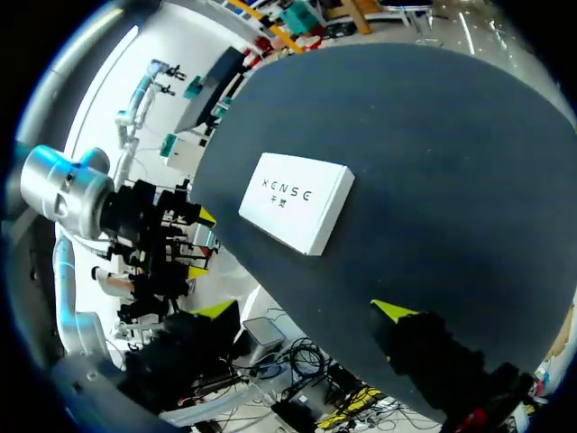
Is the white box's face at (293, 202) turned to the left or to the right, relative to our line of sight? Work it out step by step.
Normal (right, down, forward): x=-0.63, y=-0.22, z=-0.75
Result: Left.
